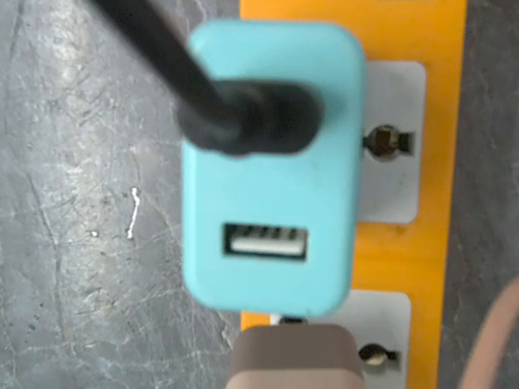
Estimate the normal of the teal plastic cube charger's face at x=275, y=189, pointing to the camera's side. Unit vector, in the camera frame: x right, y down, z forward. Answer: [-0.18, 0.20, -0.96]
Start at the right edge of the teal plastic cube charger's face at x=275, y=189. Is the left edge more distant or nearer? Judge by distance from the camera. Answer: more distant
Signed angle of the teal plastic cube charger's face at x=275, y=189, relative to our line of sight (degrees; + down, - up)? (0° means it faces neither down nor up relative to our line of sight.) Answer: 11
